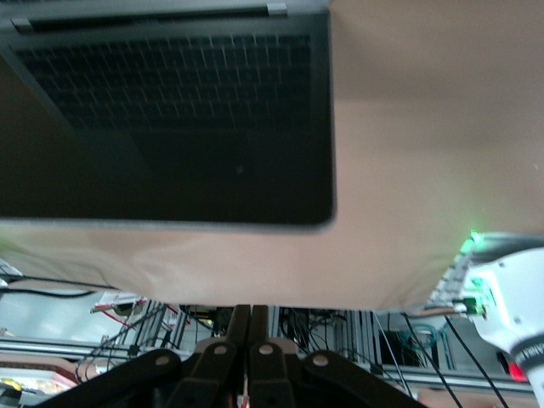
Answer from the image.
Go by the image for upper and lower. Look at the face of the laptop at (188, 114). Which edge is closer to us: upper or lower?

the lower edge

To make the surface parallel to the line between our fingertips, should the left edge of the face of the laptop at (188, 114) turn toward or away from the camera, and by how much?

turn it 5 deg toward the camera

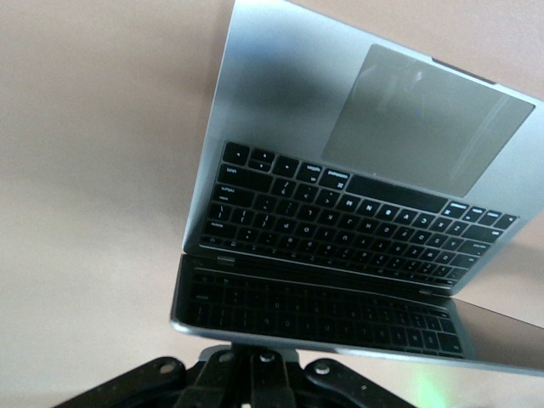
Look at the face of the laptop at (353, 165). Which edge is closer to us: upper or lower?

the upper edge

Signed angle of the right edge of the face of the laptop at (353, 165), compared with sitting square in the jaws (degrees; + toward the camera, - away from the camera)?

-4

